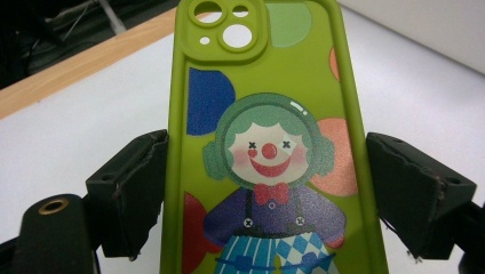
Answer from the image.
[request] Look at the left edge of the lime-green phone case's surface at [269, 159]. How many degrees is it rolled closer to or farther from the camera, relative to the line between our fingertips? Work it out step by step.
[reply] Normal (right, down, forward): [0.00, -0.28, -0.96]
Line between the fingertips: [1.00, 0.00, 0.00]
Result: 0 degrees
